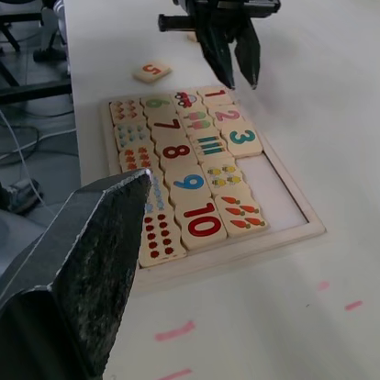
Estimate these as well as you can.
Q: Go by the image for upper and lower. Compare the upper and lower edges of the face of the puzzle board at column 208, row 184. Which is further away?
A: Upper.
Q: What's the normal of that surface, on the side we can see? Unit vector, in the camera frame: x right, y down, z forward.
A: (-0.01, -0.69, -0.73)
